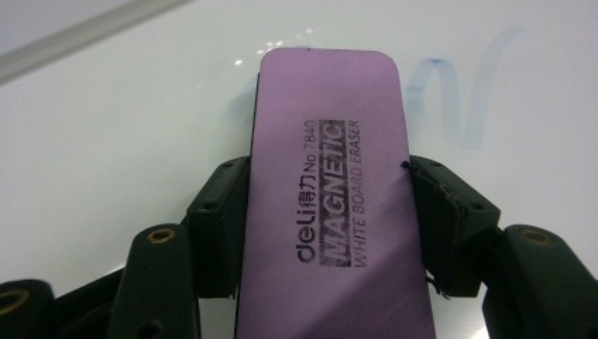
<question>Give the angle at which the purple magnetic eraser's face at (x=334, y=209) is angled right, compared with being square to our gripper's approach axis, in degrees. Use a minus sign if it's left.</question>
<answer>4</answer>
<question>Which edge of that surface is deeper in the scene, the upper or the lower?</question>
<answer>The upper edge.</answer>
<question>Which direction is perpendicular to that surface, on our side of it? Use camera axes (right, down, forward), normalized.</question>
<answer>x=0.06, y=-0.37, z=-0.93</answer>
